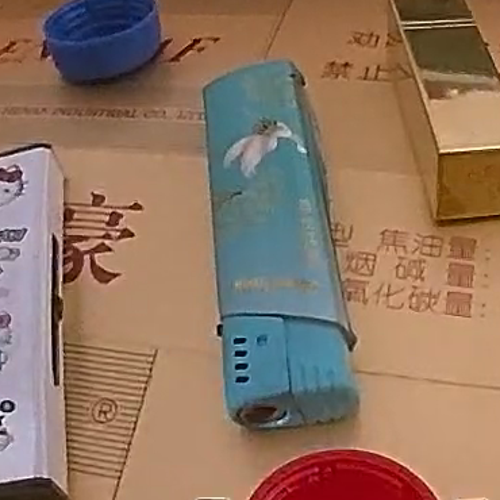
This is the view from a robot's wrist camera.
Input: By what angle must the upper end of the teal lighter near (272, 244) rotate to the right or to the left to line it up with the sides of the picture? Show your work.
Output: Ends: upper (254, 63); lower (291, 426)
Result: Turn it 6 degrees to the right
